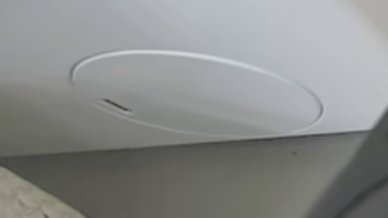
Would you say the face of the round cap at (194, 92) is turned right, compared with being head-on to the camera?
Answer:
no
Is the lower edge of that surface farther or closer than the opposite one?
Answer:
farther
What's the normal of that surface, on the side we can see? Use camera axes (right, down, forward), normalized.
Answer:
x=-0.23, y=0.92, z=-0.32
